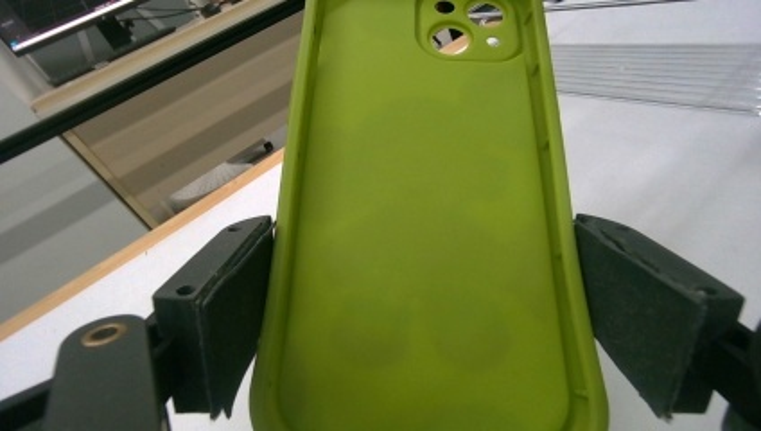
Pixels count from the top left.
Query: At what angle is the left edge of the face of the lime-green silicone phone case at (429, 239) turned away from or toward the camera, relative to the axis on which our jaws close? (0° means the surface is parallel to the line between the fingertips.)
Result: 1° away
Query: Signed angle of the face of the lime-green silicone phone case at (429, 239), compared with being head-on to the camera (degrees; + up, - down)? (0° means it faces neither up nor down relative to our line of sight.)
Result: 17
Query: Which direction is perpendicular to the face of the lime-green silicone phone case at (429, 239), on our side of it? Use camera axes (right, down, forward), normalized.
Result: [-0.02, -0.35, -0.94]
